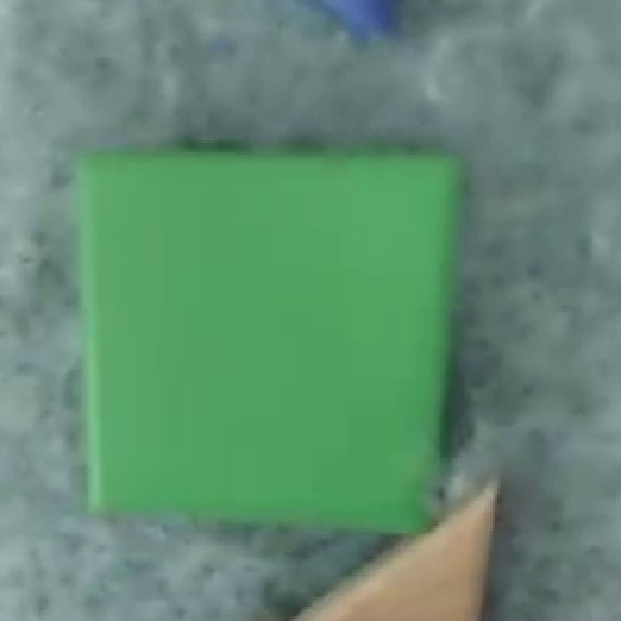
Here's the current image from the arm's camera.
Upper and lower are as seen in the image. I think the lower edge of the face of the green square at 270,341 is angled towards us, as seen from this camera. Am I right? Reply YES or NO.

NO

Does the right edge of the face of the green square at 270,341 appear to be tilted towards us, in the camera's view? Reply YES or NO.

YES

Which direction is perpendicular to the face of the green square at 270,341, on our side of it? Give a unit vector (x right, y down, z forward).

x=-0.11, y=0.16, z=-0.98

